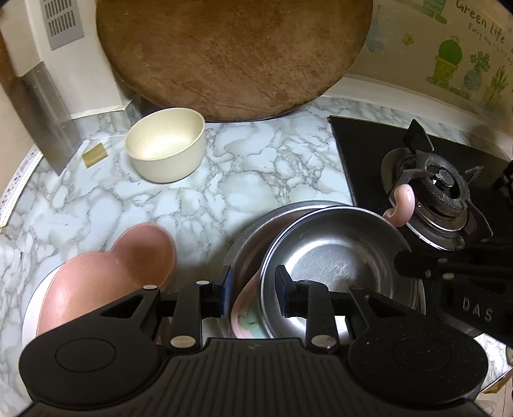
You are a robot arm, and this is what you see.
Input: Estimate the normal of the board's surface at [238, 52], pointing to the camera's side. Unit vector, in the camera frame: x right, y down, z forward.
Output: [0.08, 0.85, -0.53]
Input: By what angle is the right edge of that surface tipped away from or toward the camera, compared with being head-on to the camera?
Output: 2° away
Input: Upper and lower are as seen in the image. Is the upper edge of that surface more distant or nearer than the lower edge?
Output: nearer
